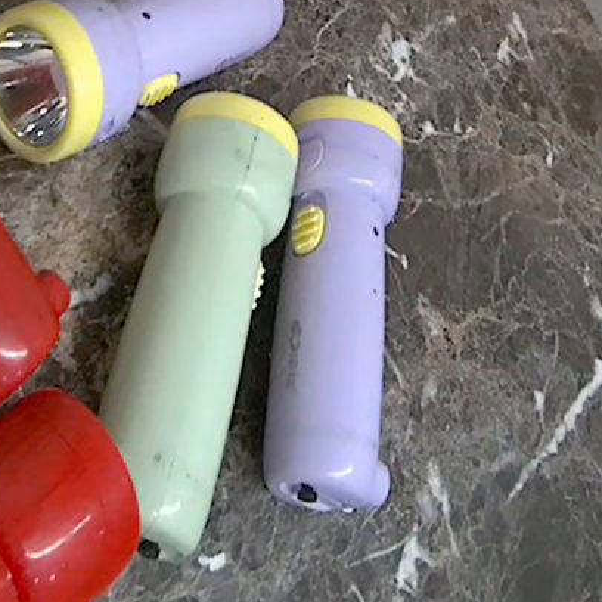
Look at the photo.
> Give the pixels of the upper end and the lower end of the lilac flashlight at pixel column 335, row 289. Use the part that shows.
column 350, row 98 and column 317, row 507
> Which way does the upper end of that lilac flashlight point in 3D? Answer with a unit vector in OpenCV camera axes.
(0.12, -0.93, 0.34)
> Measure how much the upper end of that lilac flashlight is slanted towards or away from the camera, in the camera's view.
away from the camera by 21 degrees
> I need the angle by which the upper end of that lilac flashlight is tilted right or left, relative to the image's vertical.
right by 5 degrees
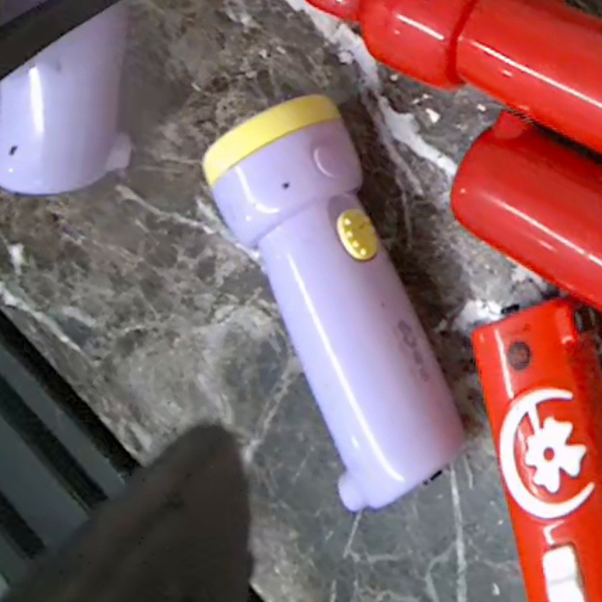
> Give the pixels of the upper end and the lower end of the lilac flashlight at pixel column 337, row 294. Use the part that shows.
column 261, row 112 and column 417, row 486
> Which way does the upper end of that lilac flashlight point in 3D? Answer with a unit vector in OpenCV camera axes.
(-0.43, -0.90, 0.05)
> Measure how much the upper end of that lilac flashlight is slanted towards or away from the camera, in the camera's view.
away from the camera by 2 degrees
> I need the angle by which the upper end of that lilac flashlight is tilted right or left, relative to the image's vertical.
left by 23 degrees
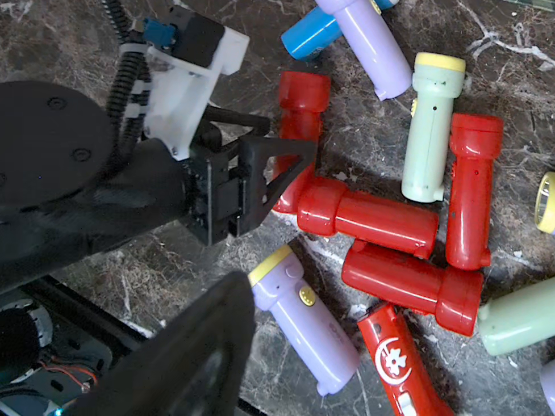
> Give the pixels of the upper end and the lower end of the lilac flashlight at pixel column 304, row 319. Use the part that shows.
column 263, row 260 and column 348, row 382
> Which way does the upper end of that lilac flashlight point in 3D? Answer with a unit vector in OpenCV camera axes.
(-0.60, -0.80, 0.04)
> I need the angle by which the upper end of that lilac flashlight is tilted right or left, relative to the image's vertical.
left by 35 degrees
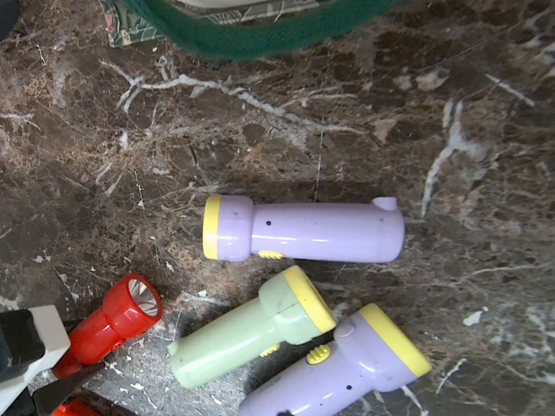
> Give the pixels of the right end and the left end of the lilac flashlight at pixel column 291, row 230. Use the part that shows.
column 404, row 234 and column 203, row 227
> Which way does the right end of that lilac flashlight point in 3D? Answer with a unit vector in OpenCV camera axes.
(0.99, 0.04, 0.13)
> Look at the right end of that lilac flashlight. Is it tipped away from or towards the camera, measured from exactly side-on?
away from the camera
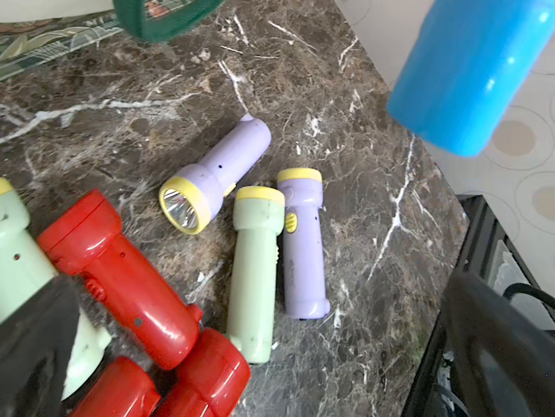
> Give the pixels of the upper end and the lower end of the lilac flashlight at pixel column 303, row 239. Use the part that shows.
column 302, row 168 and column 304, row 319
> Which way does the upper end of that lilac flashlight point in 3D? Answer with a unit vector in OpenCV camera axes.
(0.02, -0.99, 0.14)
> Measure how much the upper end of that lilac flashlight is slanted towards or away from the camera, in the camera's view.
away from the camera by 4 degrees
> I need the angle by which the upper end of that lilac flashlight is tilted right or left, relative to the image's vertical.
left by 1 degree
